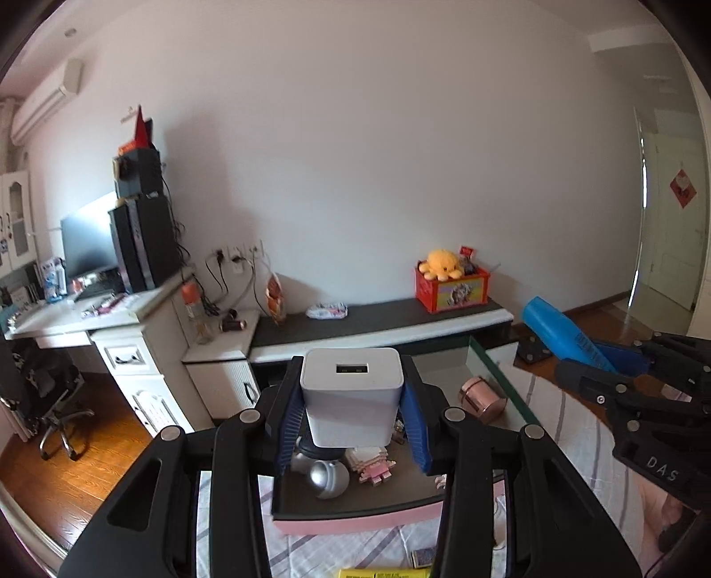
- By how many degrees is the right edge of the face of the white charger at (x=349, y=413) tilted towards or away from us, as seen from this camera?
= 0 degrees
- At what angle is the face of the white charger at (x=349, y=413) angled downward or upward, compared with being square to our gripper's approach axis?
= 12 degrees down
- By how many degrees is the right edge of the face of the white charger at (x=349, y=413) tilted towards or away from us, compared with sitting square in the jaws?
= 0 degrees
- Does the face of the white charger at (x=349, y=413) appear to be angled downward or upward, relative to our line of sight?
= Down
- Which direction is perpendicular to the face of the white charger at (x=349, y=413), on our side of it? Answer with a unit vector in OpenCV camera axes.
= [0.02, 0.45, -0.89]
